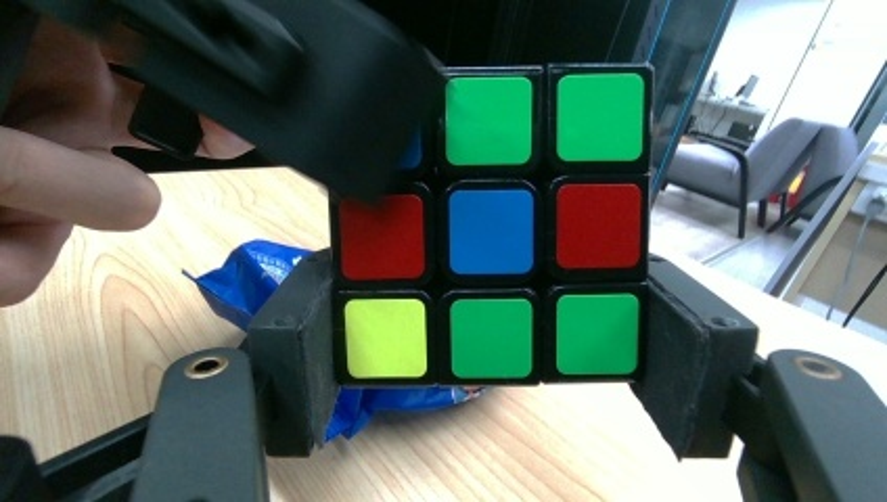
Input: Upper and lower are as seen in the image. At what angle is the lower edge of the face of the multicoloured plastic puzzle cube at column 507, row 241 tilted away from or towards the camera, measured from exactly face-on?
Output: away by 5 deg
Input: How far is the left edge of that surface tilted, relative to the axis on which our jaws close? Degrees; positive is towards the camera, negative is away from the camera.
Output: 0
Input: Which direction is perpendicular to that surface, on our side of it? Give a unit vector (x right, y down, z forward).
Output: [0.01, 0.10, -0.99]
